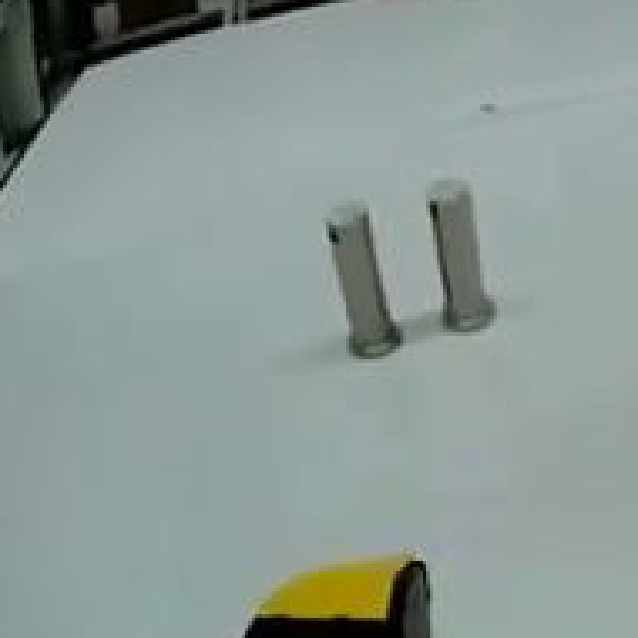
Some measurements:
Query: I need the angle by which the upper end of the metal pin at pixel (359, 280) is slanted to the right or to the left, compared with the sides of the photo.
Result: left by 12 degrees
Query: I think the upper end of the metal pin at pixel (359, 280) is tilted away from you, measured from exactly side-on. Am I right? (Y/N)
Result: N
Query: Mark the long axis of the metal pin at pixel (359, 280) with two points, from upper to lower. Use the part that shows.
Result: (345, 204) and (378, 356)
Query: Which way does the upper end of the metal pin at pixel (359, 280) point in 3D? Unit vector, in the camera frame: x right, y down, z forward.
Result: (-0.24, -0.82, -0.52)
